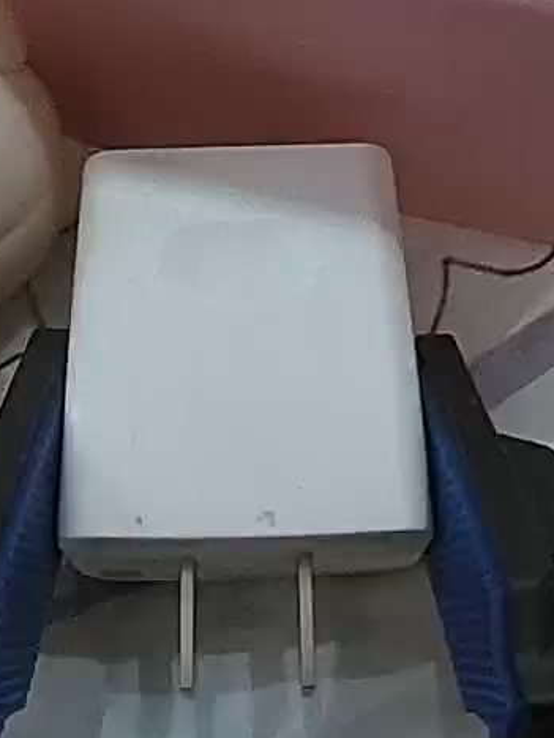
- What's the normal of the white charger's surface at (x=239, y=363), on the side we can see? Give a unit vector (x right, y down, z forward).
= (0.00, -0.41, -0.91)
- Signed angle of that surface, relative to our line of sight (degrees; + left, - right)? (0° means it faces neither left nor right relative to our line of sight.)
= 2
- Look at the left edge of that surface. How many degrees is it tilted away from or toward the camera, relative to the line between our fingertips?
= away from the camera by 2°
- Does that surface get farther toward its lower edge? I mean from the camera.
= no
